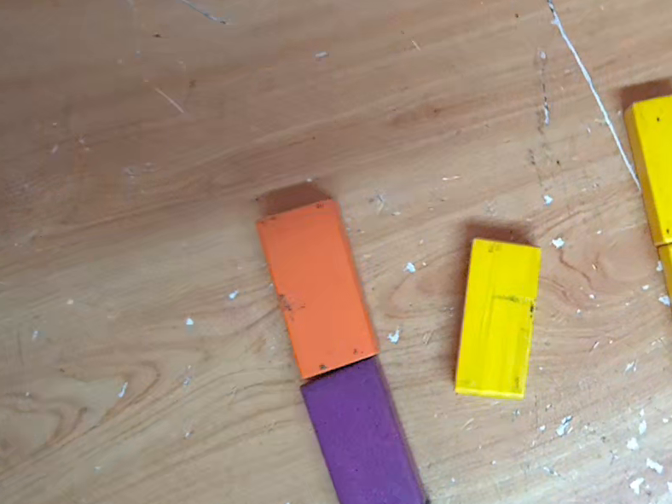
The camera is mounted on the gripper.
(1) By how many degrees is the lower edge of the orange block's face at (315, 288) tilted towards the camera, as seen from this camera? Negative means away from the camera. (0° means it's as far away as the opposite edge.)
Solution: 1
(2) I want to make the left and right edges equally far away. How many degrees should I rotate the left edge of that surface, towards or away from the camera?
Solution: turn it 11 degrees towards the camera
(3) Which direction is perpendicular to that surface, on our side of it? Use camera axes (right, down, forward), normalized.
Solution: (-0.17, -0.07, -0.98)
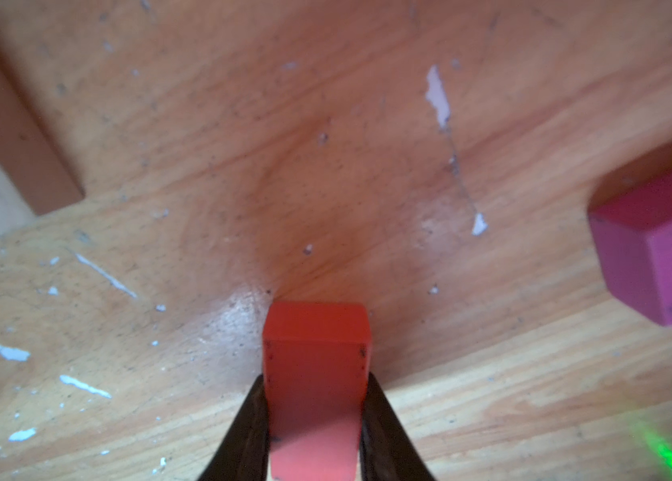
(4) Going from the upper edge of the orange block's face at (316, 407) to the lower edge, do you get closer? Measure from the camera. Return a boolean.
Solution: false
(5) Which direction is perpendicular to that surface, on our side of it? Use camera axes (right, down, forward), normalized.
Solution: (0.01, 0.33, -0.94)
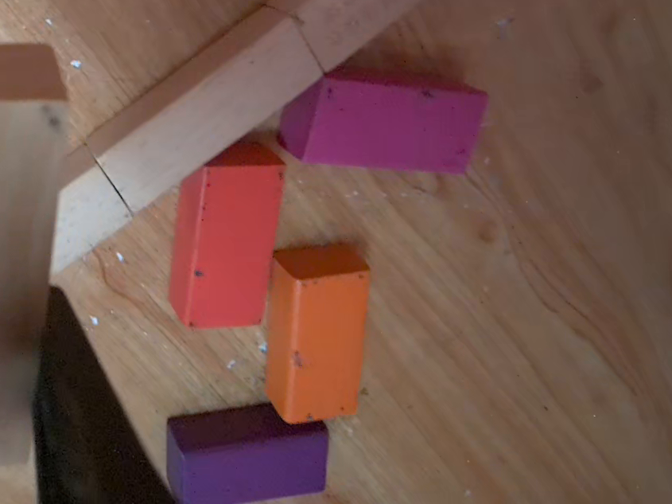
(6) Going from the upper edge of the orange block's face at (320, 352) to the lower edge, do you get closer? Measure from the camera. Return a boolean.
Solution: false
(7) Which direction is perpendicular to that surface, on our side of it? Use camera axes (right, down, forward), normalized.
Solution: (0.53, 0.52, -0.67)
